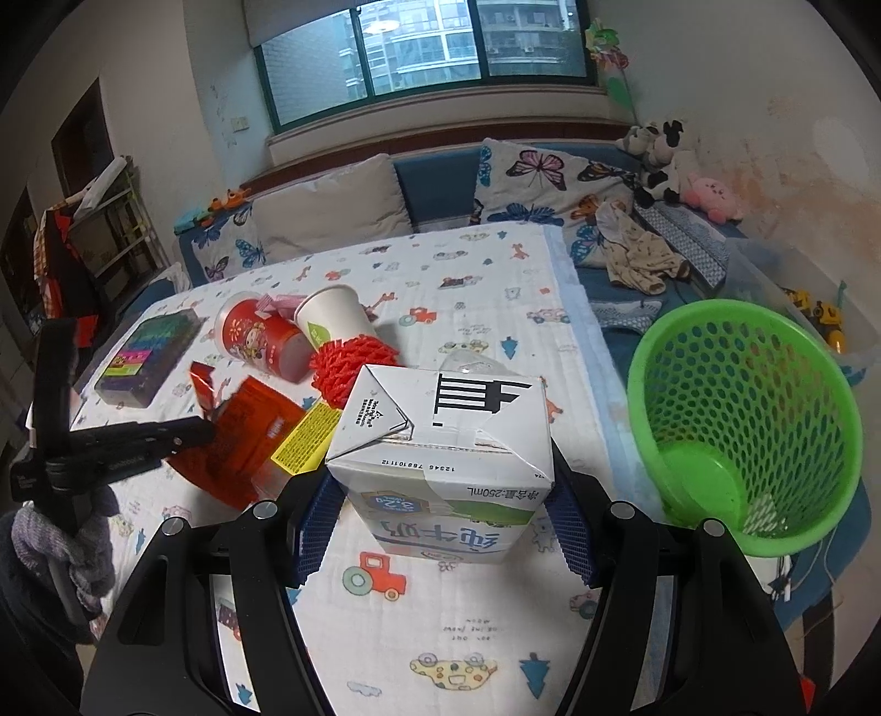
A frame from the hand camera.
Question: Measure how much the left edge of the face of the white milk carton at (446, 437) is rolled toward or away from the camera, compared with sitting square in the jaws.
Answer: 2° away from the camera

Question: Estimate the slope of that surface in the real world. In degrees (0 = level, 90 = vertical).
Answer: 8°

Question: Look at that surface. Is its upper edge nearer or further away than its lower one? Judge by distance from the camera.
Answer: further away

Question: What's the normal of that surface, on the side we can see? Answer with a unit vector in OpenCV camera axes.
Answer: x=-0.03, y=-0.71, z=-0.71

